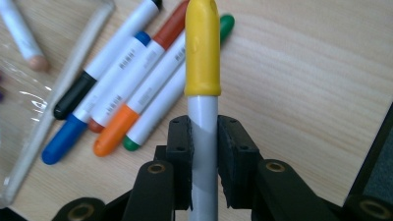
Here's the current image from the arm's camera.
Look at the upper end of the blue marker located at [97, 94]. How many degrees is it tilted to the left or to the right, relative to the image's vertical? Right by 37°.
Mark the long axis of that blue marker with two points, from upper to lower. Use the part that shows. [145, 32] and [45, 163]
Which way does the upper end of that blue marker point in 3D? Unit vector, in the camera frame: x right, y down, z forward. (0.60, -0.79, 0.06)
